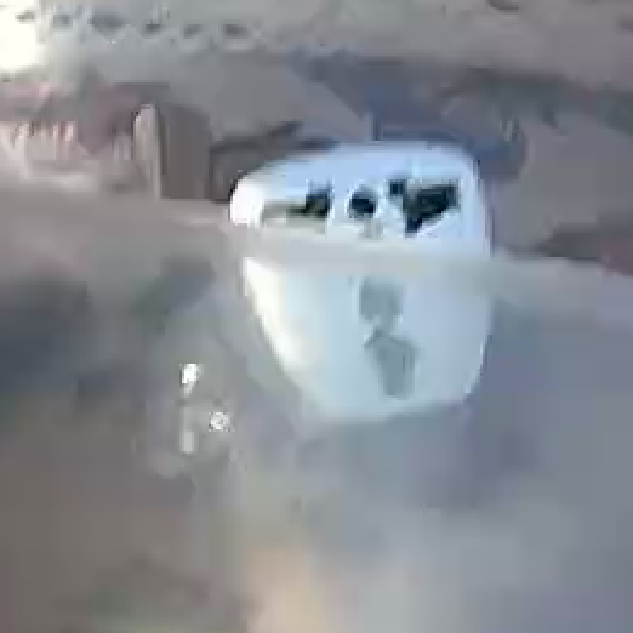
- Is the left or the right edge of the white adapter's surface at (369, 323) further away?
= Left.
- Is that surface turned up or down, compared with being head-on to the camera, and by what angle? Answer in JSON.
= {"direction": "down", "degrees": 38}
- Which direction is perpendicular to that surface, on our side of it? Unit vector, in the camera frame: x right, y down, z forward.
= (-0.29, 0.59, -0.75)
